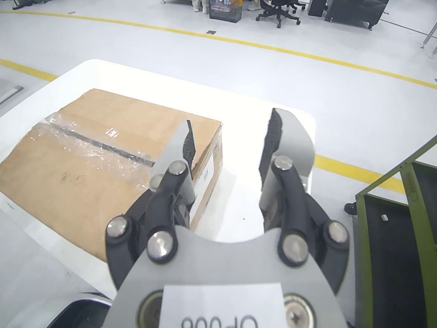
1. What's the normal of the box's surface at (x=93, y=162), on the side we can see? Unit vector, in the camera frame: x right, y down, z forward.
(-0.04, -0.48, -0.88)
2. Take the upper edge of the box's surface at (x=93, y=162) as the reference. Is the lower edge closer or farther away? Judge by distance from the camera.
Closer.
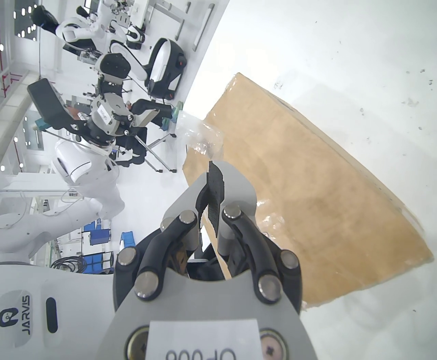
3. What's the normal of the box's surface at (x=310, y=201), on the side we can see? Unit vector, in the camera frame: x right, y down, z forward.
(-0.78, -0.01, -0.63)
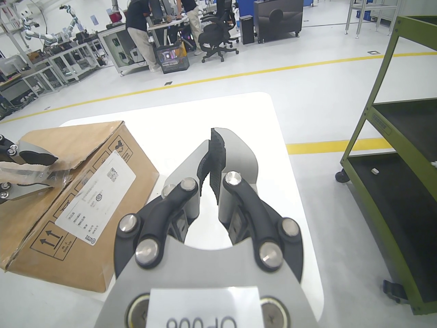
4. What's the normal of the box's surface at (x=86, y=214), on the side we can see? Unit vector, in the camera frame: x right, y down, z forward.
(0.96, 0.01, -0.28)
